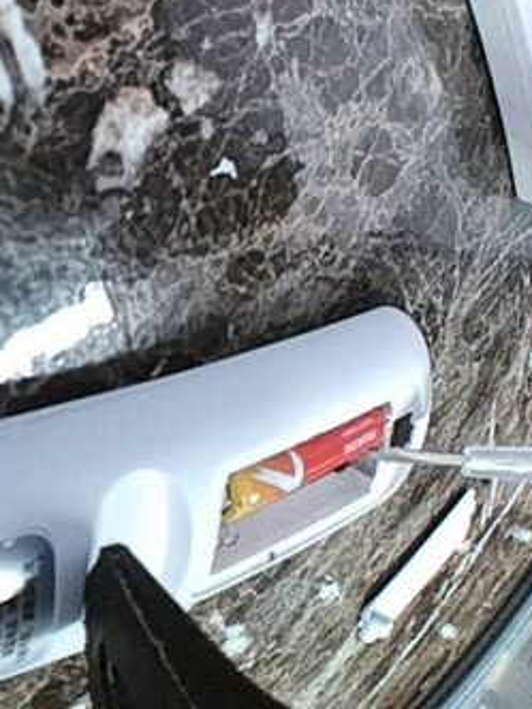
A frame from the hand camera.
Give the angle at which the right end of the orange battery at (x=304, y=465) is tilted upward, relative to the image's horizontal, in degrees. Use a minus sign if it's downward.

26

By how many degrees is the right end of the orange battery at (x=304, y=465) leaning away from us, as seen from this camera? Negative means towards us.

43

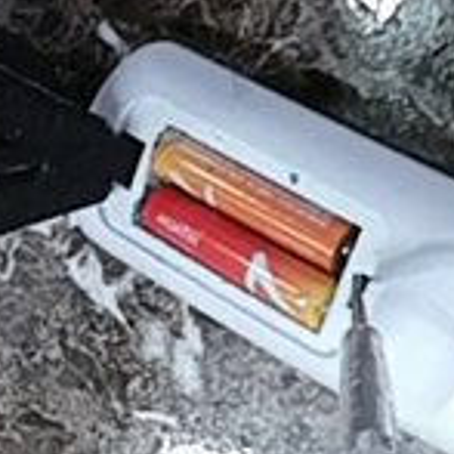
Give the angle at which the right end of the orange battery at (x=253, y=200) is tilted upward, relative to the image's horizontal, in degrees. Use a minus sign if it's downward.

-28

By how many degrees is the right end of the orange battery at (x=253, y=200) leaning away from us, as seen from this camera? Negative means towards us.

-27

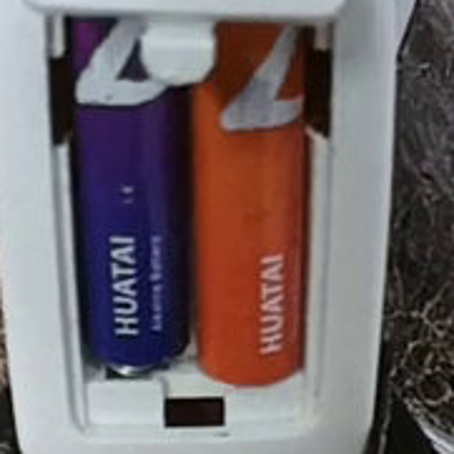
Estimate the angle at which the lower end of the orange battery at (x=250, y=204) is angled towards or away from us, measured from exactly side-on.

Away by 18°

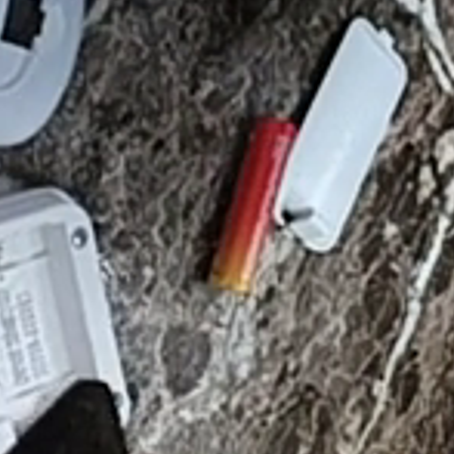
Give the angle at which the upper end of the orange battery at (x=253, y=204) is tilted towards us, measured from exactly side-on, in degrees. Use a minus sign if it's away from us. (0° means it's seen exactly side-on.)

-8

